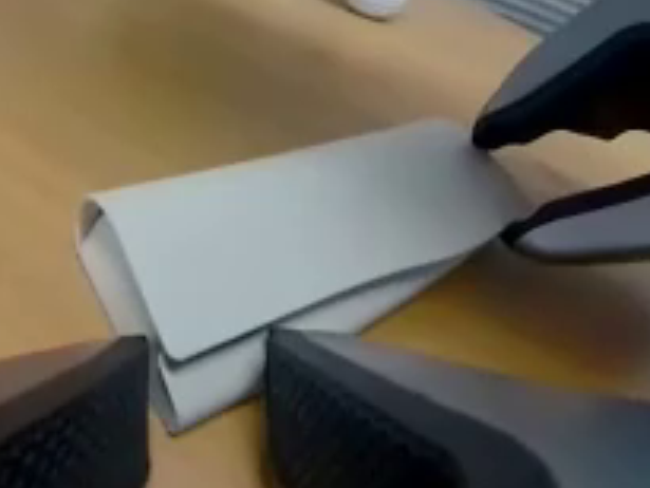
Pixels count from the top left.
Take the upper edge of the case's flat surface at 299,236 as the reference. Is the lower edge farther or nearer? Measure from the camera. nearer
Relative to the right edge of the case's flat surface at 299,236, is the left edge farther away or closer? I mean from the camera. closer
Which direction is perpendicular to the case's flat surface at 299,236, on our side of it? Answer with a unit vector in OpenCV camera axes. [0.46, -0.48, -0.75]
